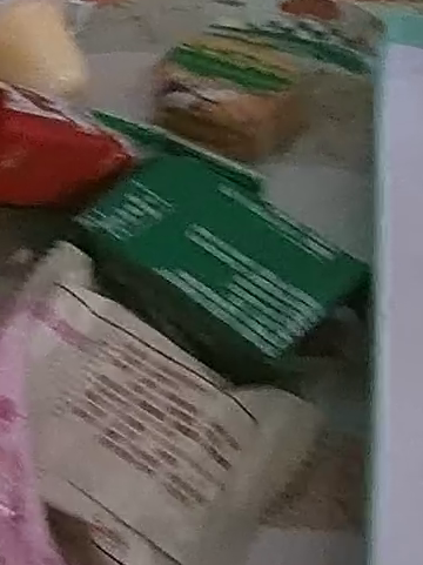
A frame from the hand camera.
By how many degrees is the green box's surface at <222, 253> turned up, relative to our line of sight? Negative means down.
42
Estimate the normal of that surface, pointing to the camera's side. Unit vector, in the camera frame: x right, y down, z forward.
x=0.01, y=-0.64, z=-0.76
